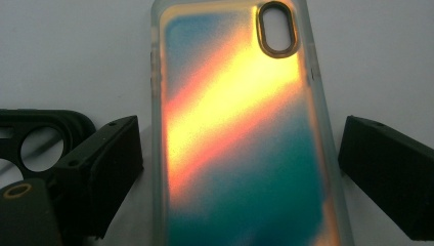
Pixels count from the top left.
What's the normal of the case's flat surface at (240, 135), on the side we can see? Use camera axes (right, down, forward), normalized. x=-0.02, y=-0.23, z=-0.97
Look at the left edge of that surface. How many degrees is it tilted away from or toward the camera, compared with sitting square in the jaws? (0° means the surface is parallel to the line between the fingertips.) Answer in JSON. {"direction": "away", "degrees": 1}
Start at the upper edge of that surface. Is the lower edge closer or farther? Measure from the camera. Closer.
